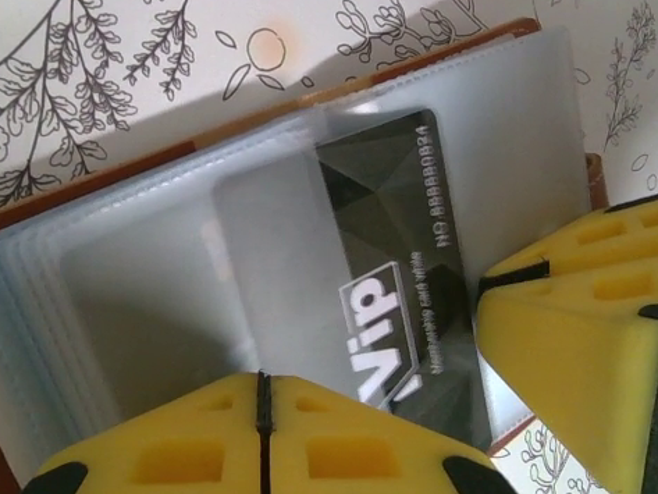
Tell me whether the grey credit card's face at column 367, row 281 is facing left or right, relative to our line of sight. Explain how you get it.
Normal (right, down, forward): (0.57, 0.09, -0.82)
Result: Right.

